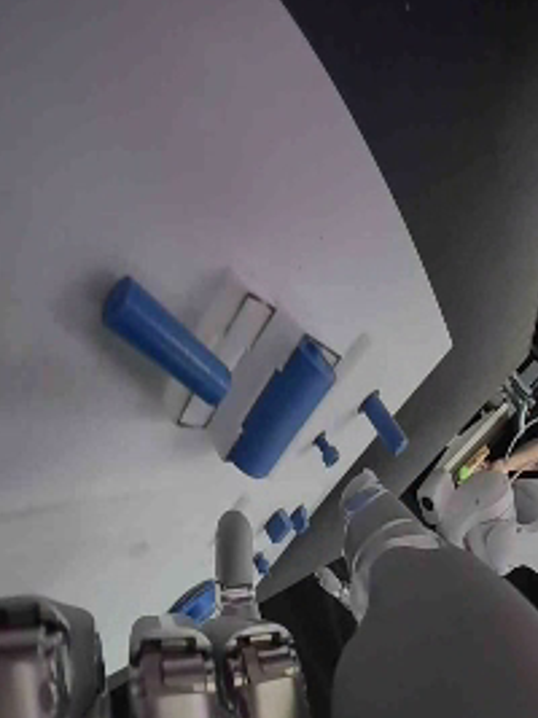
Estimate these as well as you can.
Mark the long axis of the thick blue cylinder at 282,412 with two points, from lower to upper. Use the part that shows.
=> 242,471 and 324,354
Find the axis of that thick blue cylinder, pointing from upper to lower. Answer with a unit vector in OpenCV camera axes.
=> x=-0.60, y=0.75, z=0.26
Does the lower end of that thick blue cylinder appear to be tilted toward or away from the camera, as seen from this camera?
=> away
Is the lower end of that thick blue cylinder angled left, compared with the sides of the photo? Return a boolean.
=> true
